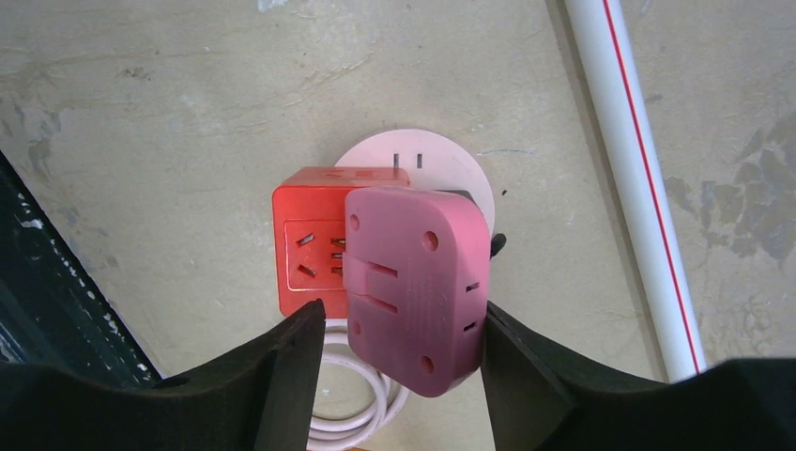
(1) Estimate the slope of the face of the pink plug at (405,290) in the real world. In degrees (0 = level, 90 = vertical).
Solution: 49°
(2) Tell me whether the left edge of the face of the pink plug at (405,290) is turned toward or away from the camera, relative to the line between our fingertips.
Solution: Away from the camera
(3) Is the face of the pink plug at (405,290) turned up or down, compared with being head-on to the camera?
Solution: Down
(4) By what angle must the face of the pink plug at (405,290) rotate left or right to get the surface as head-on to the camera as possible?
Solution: Turn it right by 46°
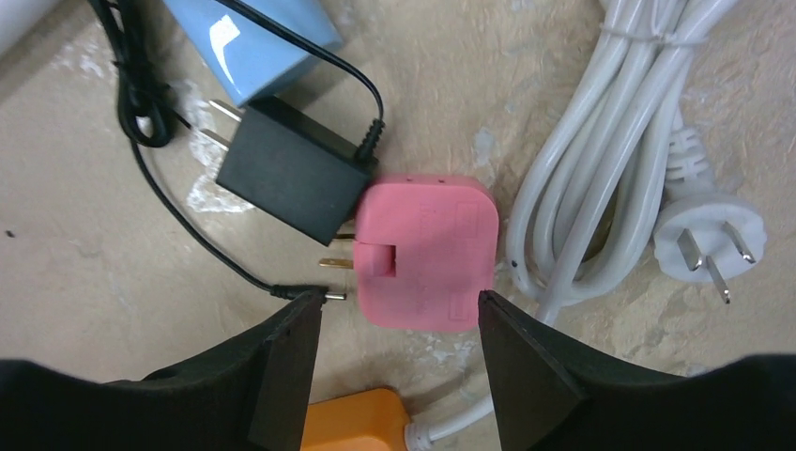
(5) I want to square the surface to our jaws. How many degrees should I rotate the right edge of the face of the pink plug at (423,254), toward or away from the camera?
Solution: Turn it away from the camera by 4°
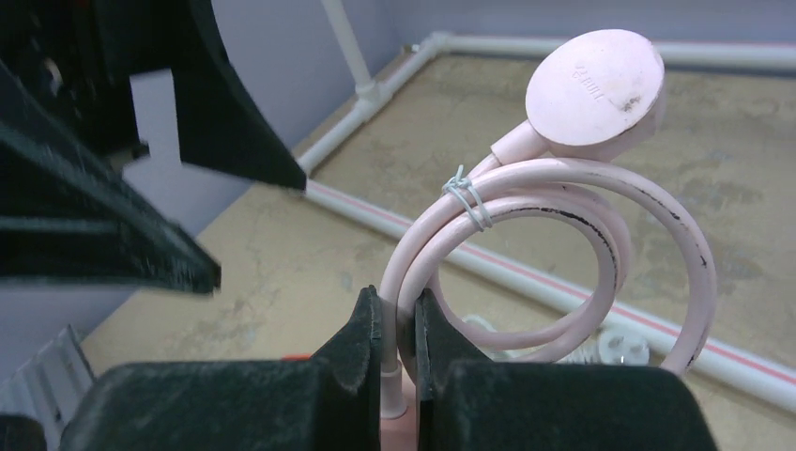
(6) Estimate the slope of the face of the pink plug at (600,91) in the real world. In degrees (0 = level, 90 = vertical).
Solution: 26°
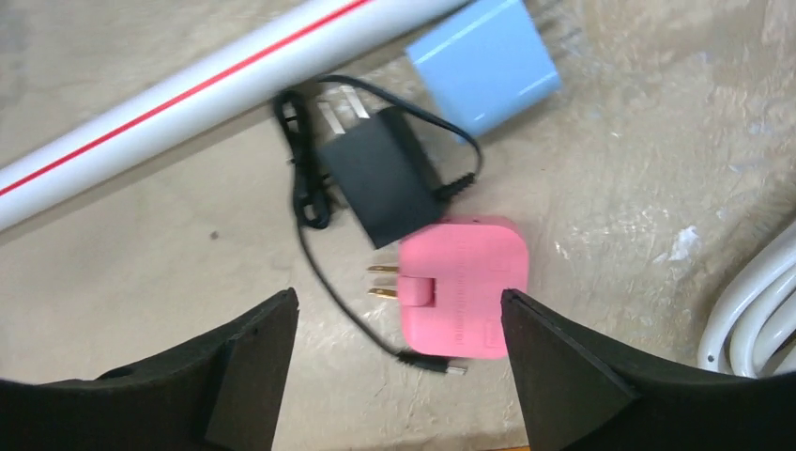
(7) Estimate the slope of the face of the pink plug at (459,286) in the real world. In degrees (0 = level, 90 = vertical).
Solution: 2°
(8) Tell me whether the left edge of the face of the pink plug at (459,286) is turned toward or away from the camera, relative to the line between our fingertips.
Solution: Away from the camera
